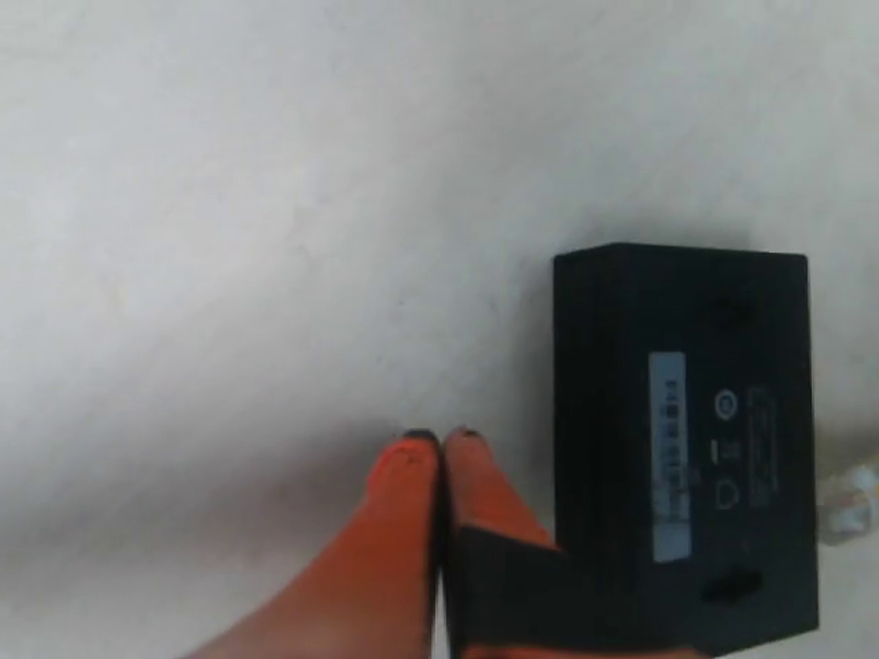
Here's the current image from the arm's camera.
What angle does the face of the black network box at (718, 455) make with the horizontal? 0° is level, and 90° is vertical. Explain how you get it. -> Normal (right, down, forward): (0.39, -0.02, -0.92)
Up: (0.43, -0.04, -0.90)
Result: 3 degrees
